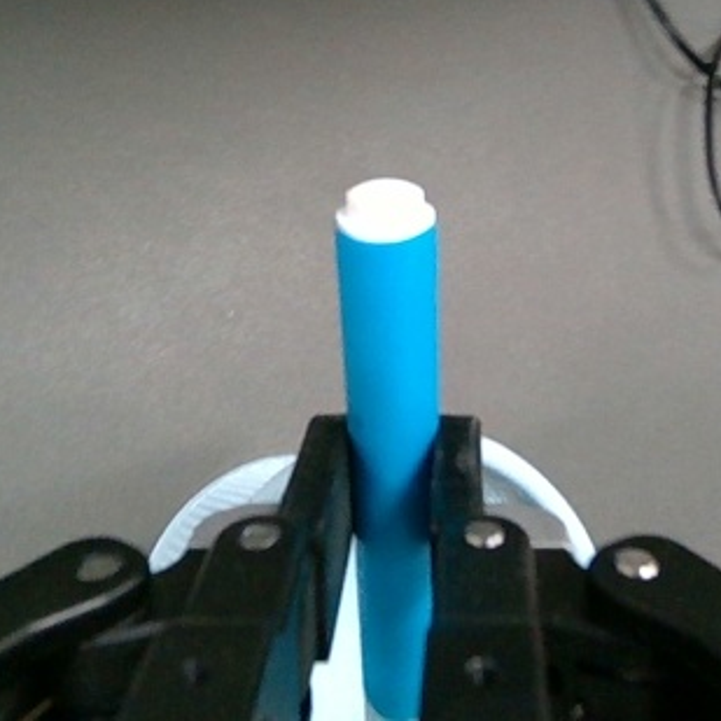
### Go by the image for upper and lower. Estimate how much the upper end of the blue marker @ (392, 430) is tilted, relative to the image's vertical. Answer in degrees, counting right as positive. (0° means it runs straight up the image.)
-1

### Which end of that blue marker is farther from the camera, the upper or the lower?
the lower end

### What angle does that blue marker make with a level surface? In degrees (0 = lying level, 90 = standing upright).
36°

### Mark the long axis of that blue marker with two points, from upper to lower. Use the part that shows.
(387, 180) and (396, 720)

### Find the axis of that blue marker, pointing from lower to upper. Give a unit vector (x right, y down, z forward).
(-0.03, -0.84, -0.54)

